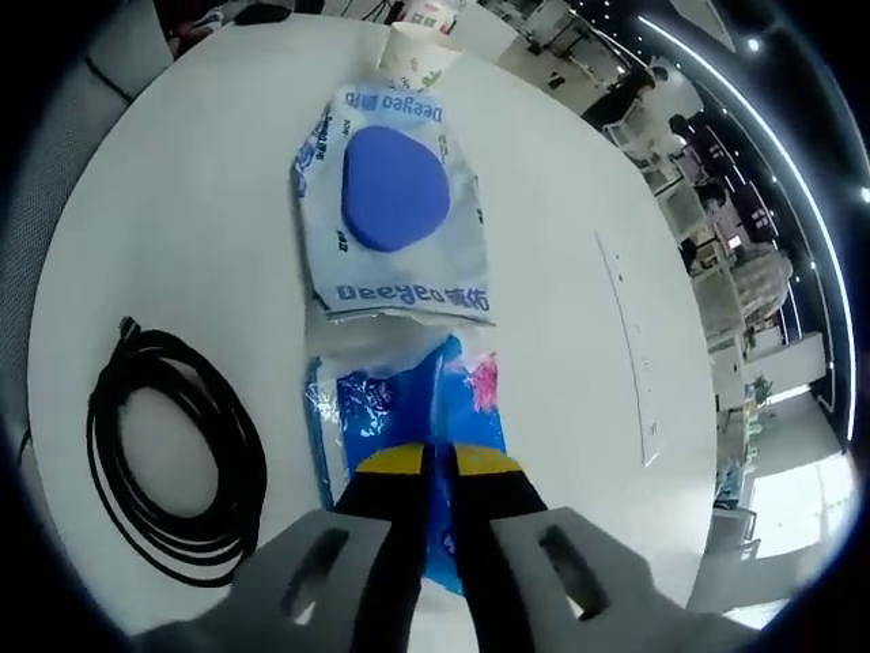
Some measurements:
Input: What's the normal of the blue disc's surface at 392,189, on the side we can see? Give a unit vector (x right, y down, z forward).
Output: (0.39, -0.24, -0.89)
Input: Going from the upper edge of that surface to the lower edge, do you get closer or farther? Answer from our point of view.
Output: closer
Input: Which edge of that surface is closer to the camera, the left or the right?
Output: left
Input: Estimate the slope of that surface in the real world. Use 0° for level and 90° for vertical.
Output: 4 degrees
